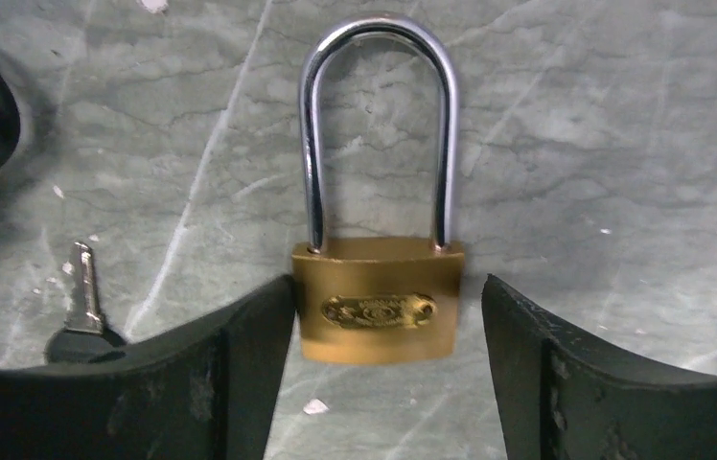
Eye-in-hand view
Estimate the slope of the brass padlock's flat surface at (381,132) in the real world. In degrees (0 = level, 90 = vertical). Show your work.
Normal (right, down, forward): x=-0.02, y=0.45, z=-0.89
Up: x=-0.02, y=0.45, z=-0.89
Result: 0°
